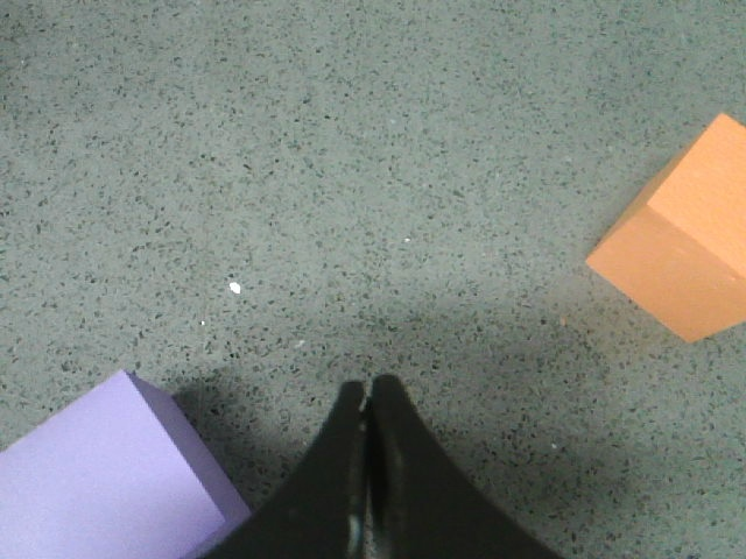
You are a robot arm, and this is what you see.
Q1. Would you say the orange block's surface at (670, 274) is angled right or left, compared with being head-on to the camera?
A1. left

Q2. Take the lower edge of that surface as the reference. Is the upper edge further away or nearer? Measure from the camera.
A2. nearer

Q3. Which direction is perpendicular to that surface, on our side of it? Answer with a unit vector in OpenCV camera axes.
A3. [-0.67, 0.69, -0.28]

